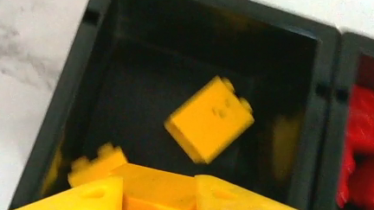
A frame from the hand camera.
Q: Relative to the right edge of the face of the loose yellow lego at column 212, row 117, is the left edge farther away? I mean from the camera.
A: no
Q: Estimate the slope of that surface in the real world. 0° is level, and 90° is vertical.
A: 2°
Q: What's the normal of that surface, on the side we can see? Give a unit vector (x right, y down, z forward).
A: [0.17, -0.16, -0.97]
